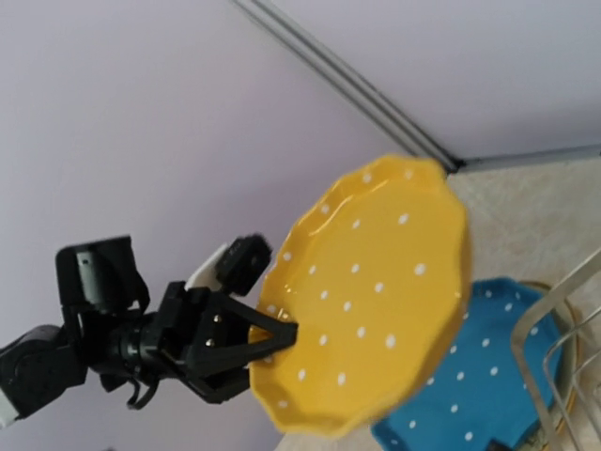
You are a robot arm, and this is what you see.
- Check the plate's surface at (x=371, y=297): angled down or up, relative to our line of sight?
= up
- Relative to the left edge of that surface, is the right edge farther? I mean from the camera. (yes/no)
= no
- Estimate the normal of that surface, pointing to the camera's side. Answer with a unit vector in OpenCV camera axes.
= [-0.79, -0.44, -0.43]
